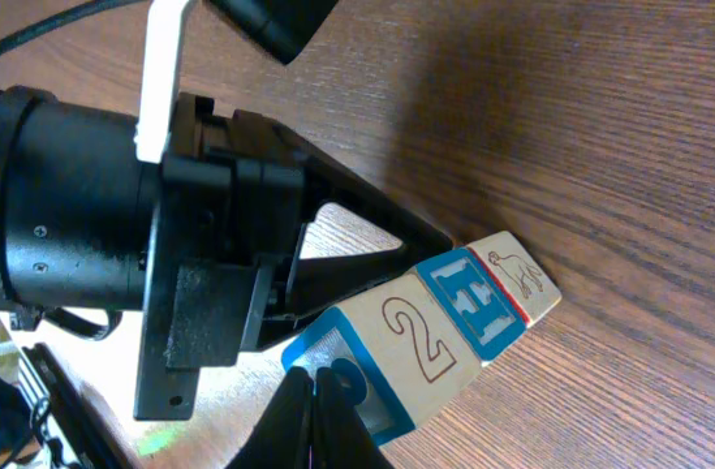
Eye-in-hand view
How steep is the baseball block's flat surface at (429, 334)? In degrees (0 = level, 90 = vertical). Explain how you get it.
Normal (right, down, forward): x=0.52, y=-0.56, z=-0.65
Up: x=-0.55, y=0.09, z=-0.83
Result: 78 degrees
